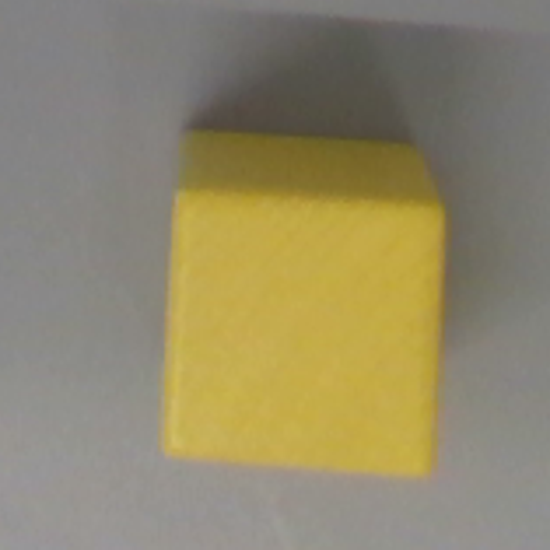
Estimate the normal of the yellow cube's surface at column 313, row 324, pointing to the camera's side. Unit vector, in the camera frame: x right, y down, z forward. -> [0.03, 0.26, -0.96]
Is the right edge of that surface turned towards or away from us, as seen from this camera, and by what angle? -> Away from us by 3°.
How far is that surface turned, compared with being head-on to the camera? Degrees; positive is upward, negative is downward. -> -17
